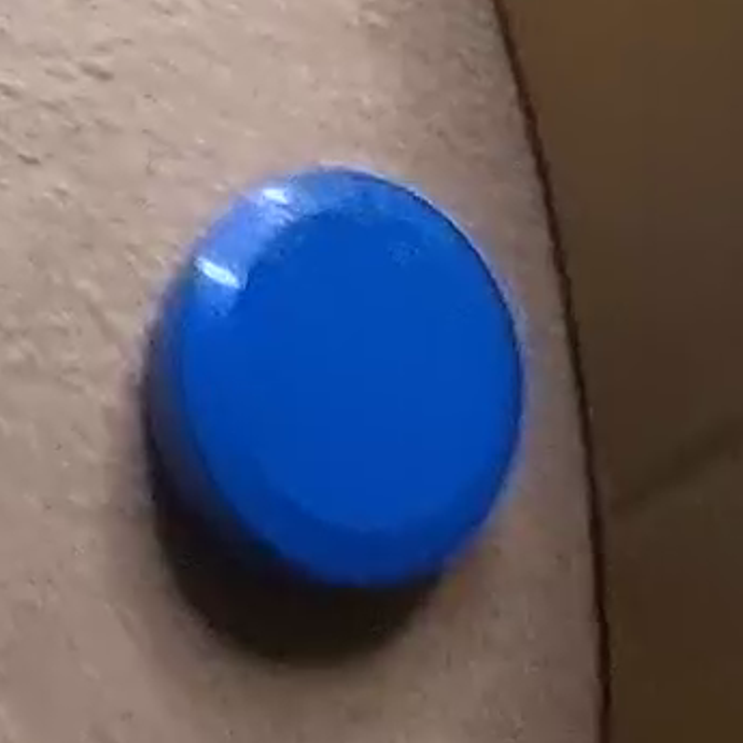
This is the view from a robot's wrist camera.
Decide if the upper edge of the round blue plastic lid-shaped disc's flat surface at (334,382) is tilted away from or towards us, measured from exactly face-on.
away
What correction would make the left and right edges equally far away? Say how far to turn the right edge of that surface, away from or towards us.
turn it 26 degrees towards us
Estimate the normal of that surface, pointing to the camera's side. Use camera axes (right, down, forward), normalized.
x=0.45, y=-0.26, z=-0.86
